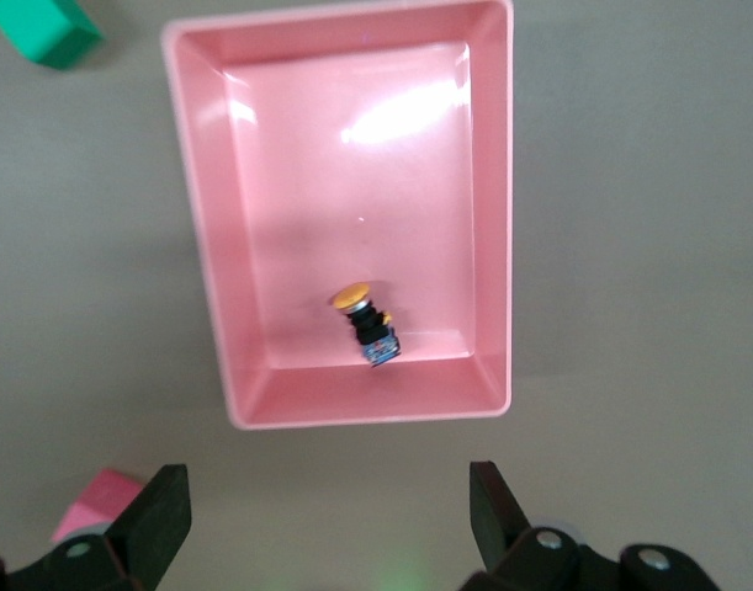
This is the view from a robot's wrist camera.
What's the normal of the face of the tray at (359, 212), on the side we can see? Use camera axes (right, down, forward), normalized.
[-0.03, 0.30, -0.95]
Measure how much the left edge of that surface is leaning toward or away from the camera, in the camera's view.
away from the camera by 4 degrees
